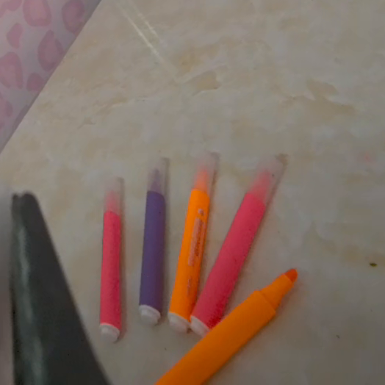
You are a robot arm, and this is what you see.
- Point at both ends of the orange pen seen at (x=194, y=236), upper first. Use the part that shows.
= (x=208, y=151) and (x=177, y=331)
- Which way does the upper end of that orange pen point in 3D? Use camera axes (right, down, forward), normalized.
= (0.22, -0.79, 0.58)
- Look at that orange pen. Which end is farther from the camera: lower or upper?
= The upper end.
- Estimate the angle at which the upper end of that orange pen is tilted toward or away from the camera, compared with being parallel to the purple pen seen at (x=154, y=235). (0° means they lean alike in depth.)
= 6 degrees toward the camera.
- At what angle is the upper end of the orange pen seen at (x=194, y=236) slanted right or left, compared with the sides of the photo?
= 10 degrees right.
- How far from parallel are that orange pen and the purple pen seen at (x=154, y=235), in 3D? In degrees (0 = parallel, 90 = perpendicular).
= 11 degrees.
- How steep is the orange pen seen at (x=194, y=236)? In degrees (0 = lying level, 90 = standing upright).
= 3 degrees.
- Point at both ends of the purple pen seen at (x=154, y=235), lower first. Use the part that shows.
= (x=149, y=323) and (x=158, y=156)
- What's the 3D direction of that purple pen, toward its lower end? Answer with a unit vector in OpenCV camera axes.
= (-0.05, 0.75, -0.65)
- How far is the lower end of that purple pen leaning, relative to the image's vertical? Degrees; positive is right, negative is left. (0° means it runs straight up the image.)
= -3
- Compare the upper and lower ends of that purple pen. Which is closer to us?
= The lower end.
